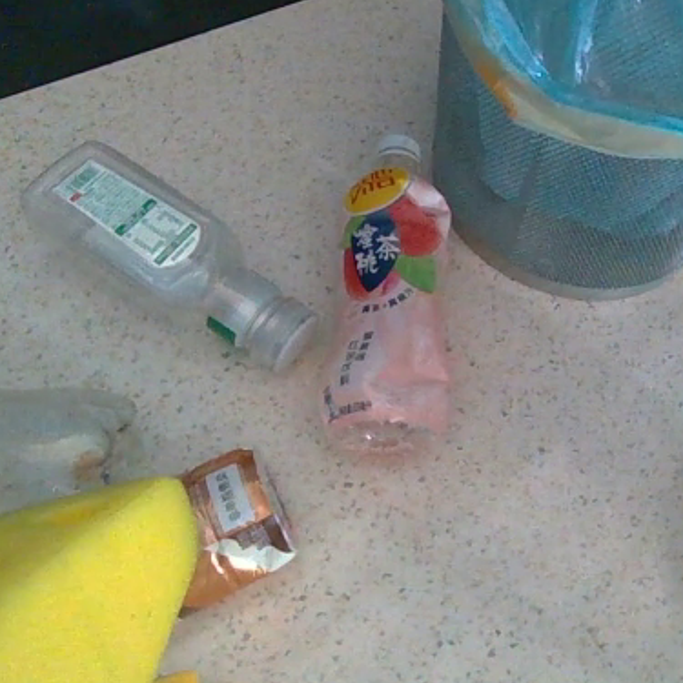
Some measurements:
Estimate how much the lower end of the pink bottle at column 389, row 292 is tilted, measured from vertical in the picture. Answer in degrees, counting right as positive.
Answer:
-2
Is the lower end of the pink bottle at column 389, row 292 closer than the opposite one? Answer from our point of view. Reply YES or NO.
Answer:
YES
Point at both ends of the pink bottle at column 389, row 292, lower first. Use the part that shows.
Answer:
column 383, row 452 and column 396, row 135
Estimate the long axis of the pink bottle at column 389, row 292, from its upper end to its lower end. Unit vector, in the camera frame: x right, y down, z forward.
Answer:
x=-0.06, y=0.89, z=-0.46
